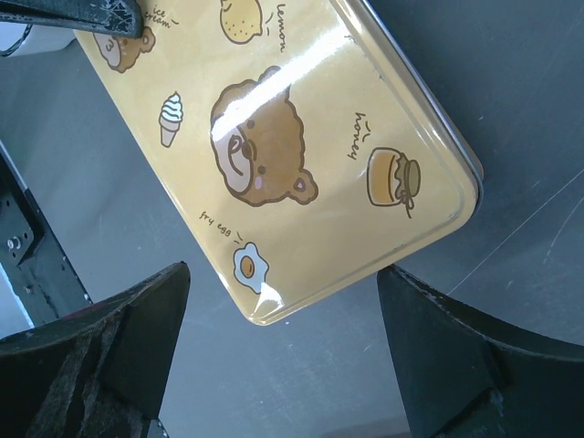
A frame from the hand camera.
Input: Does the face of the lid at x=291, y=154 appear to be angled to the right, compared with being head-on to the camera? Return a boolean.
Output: false
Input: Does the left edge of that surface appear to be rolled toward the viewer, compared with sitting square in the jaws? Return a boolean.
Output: false
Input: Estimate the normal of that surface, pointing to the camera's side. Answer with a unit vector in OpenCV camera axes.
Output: (-0.47, 0.19, -0.86)
